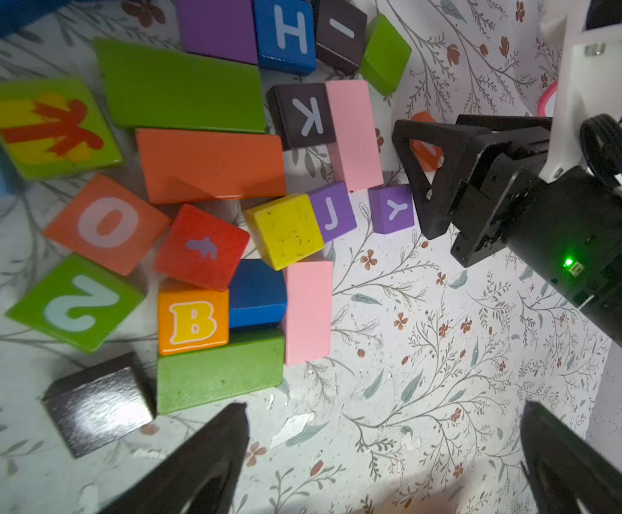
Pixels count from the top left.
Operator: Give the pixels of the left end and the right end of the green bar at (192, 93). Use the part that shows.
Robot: (102, 79) and (264, 103)
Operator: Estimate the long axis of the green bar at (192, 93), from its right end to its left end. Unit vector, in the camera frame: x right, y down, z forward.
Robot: (-0.94, 0.13, -0.33)
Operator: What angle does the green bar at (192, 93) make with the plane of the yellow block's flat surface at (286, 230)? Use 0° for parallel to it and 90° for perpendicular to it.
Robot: 0 degrees
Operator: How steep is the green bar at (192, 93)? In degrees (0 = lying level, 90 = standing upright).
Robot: 1 degree
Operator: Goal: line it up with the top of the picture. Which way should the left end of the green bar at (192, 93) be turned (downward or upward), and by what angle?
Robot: Turn it 8 degrees downward
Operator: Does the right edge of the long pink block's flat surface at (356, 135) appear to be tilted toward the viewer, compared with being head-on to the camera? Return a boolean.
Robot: False
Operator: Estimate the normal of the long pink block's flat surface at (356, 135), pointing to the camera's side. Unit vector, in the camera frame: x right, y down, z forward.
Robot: (0.34, 0.17, -0.92)
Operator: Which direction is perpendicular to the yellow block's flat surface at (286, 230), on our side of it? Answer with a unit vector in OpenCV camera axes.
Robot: (0.34, 0.13, -0.93)
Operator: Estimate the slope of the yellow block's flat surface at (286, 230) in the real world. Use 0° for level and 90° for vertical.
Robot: 3 degrees
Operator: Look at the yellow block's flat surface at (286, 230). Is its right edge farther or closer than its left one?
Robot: Farther
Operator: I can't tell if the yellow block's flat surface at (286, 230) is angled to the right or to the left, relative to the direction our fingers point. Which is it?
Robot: To the right
